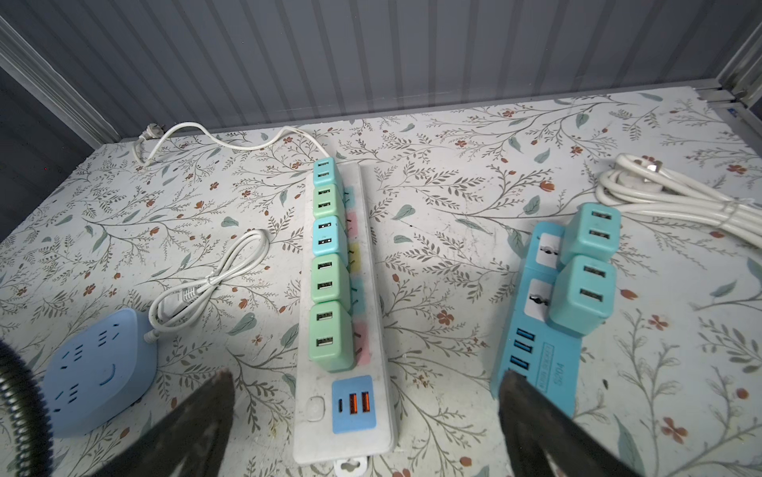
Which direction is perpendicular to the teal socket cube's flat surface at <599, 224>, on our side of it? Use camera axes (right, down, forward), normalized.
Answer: x=-0.14, y=-0.57, z=-0.81
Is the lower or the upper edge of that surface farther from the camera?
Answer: upper
